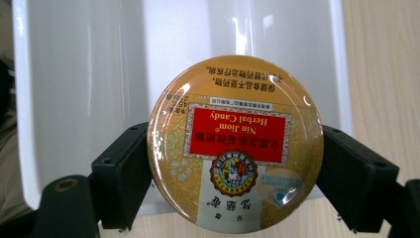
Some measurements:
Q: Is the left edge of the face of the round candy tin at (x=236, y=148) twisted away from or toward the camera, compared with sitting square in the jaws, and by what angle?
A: Toward the camera by 1°.
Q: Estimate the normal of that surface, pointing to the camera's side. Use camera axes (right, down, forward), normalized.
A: x=0.03, y=-0.02, z=-1.00
